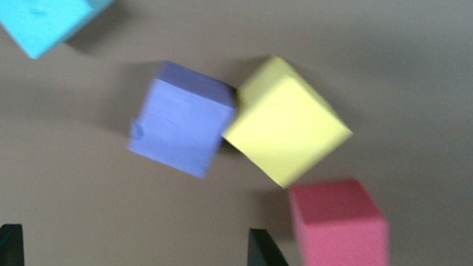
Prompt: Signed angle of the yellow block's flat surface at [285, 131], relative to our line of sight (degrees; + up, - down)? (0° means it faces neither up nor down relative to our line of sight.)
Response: -24

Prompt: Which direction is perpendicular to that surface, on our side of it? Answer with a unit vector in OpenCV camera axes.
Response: x=0.05, y=0.40, z=-0.91

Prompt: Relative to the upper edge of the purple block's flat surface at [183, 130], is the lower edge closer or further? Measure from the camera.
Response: further

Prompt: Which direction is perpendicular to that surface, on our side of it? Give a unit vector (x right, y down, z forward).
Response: x=0.04, y=0.39, z=-0.92

